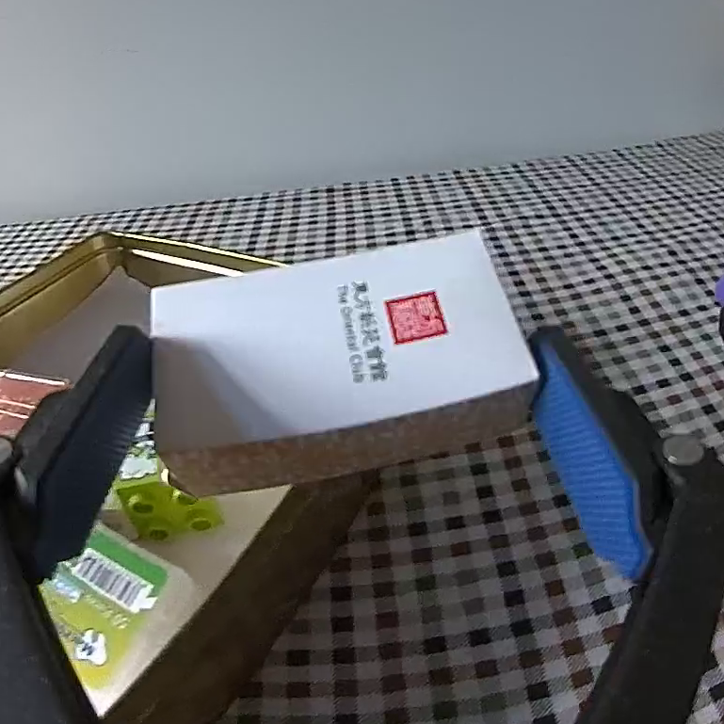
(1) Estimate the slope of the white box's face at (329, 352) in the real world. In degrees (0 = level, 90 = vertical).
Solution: 25°
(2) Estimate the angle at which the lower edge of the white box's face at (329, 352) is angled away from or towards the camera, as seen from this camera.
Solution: 27° towards the camera
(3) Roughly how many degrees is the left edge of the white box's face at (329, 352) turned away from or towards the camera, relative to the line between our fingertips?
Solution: 8° away from the camera
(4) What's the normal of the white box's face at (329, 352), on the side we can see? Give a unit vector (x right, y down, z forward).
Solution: x=-0.09, y=-0.43, z=-0.90
